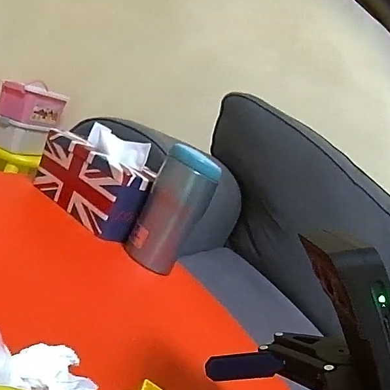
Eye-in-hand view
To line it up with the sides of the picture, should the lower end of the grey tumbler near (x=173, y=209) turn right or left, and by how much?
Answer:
turn it right by 26 degrees
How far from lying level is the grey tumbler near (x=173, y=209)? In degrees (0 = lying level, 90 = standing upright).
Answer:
89 degrees
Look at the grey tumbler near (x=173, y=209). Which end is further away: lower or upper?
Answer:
lower
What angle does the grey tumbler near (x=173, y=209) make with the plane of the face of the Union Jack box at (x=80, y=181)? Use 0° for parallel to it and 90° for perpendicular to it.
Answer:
1 degree
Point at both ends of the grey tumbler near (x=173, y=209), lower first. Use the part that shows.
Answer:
(x=144, y=266) and (x=200, y=152)
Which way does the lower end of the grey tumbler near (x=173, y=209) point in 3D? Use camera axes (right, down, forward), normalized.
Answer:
[-0.49, 0.87, 0.12]
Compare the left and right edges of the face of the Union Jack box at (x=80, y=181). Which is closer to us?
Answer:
right
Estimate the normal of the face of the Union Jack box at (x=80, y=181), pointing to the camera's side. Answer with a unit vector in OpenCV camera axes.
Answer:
[-0.52, -0.15, -0.84]
